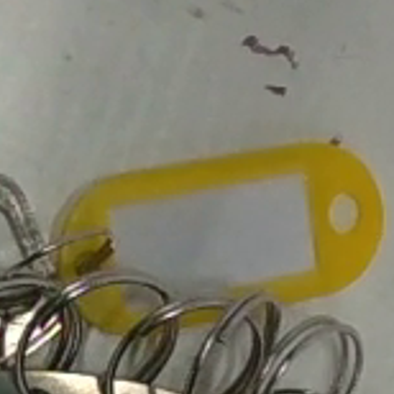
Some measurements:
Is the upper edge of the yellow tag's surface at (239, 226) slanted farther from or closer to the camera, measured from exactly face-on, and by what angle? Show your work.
Normal (right, down, forward): x=0.34, y=-0.04, z=-0.94
Result: 1 degree farther
